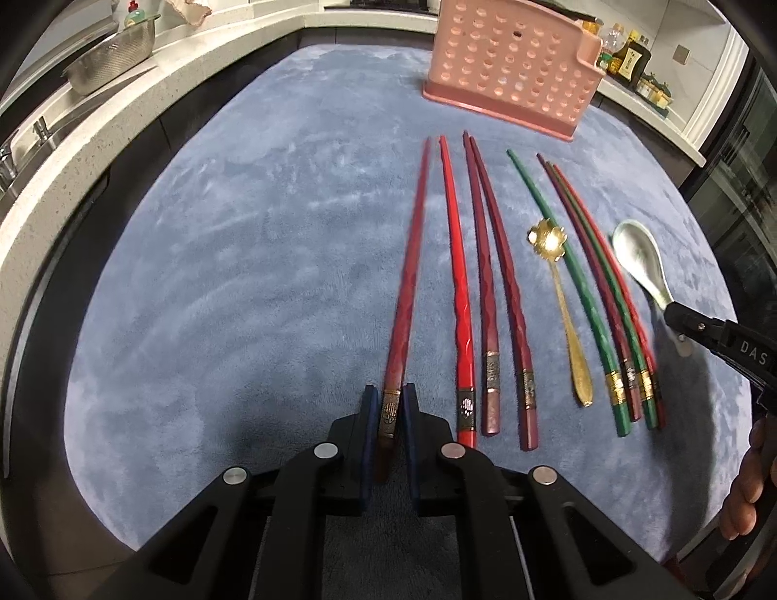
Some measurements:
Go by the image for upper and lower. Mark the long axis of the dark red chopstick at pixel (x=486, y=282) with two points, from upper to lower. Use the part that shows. (x=465, y=131) and (x=490, y=435)
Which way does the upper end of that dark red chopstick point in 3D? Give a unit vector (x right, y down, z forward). x=0.09, y=-0.88, z=0.47
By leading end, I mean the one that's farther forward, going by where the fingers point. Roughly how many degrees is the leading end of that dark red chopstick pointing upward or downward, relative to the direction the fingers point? 49° up
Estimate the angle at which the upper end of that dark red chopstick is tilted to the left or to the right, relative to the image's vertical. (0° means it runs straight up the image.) 5° left
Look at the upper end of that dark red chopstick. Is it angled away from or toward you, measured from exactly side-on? Away
